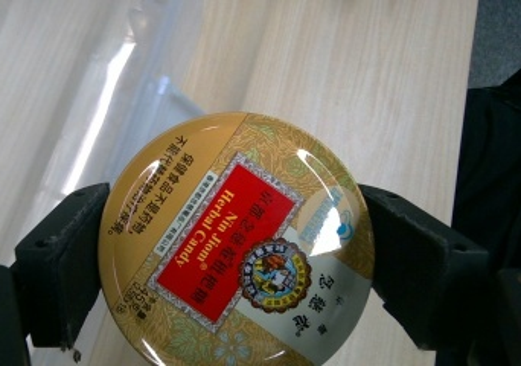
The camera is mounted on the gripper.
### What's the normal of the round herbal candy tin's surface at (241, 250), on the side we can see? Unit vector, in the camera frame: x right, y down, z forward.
(0.18, -0.08, -0.98)

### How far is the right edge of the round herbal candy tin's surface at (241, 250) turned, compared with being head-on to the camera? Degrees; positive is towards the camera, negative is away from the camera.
-7

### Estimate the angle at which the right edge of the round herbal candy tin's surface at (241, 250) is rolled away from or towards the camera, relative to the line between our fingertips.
0 deg.

